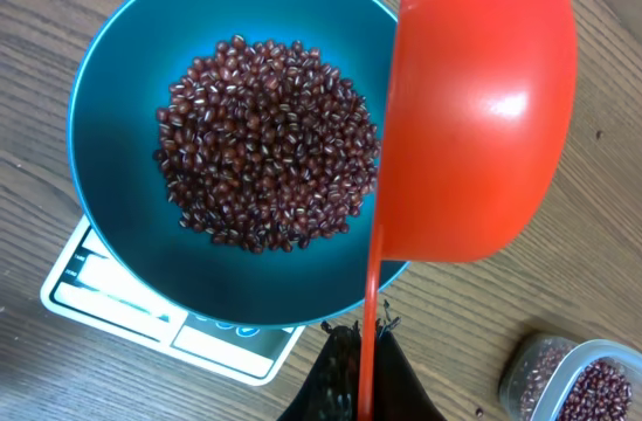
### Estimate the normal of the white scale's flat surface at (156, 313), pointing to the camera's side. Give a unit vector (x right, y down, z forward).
[0.15, 0.14, -0.98]

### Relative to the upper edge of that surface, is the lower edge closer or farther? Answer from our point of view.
Farther

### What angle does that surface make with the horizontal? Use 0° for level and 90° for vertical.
3 degrees

